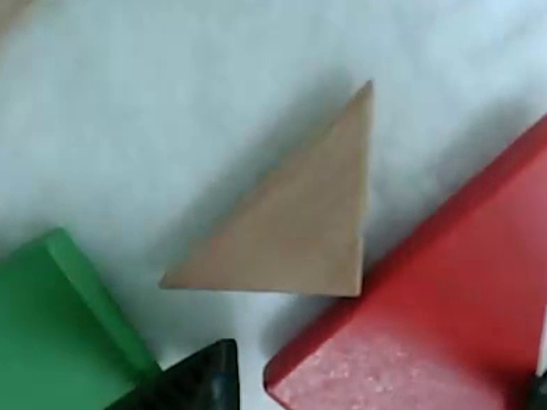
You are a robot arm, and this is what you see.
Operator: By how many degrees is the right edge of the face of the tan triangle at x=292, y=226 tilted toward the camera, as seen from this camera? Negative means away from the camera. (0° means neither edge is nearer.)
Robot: 2
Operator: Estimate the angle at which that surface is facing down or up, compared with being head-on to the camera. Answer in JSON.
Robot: {"direction": "down", "degrees": 17}
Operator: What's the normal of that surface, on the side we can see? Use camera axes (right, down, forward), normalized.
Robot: (-0.07, 0.27, -0.96)
